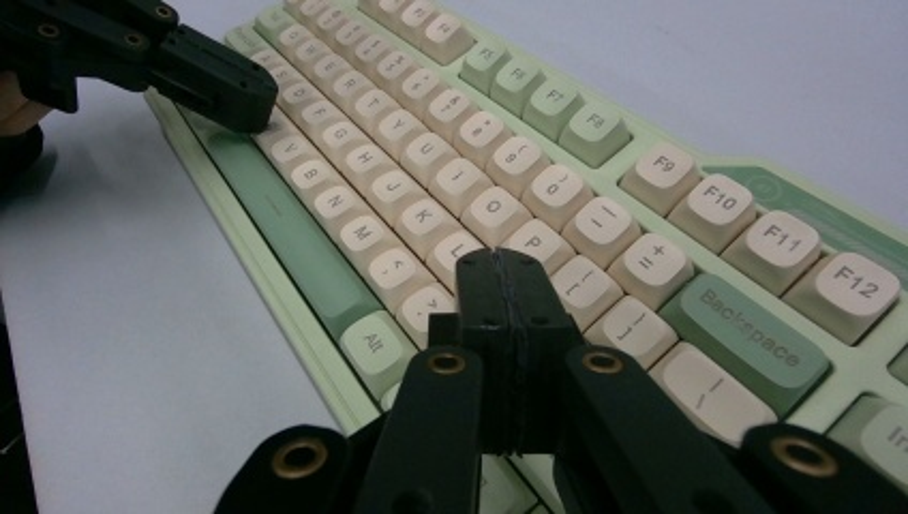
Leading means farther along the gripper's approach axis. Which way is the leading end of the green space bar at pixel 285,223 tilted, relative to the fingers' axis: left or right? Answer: Left
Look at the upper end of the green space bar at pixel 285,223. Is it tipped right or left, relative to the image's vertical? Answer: Left
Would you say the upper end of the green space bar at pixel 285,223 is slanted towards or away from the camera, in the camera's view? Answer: Away
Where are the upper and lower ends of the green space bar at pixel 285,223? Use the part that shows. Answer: 200,109 and 359,324
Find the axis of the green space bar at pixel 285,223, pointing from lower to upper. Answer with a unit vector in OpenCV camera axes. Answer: [-0.61, -0.61, 0.50]
